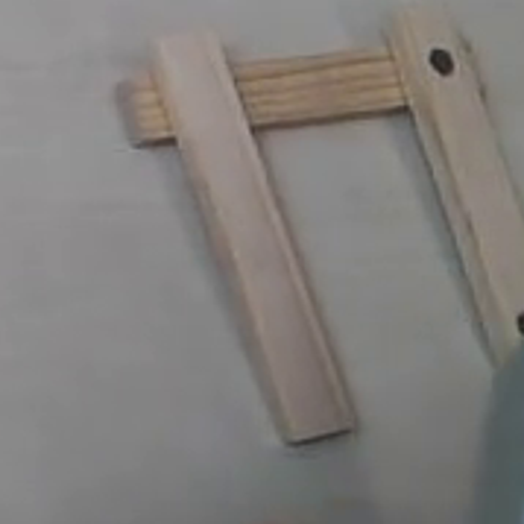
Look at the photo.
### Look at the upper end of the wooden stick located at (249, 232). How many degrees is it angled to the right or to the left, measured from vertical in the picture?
19° to the left

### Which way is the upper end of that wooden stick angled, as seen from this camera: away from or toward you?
Away from me

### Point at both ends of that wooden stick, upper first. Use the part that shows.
(181, 34) and (320, 438)

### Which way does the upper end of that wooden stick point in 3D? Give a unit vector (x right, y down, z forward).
x=-0.29, y=-0.93, z=0.24

